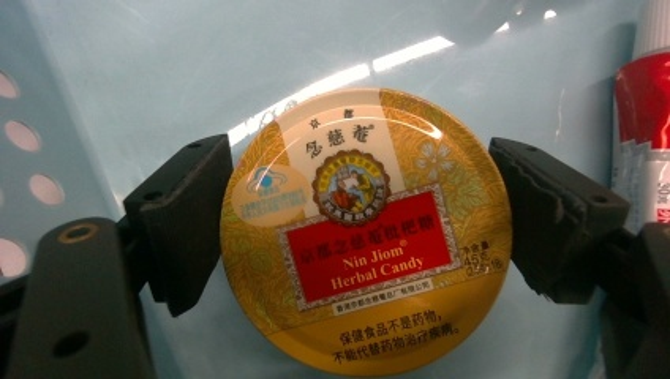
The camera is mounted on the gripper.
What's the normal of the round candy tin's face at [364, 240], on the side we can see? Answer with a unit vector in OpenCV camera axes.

x=-0.02, y=0.02, z=-1.00

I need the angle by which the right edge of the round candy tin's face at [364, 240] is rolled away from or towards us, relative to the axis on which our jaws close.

towards by 1°

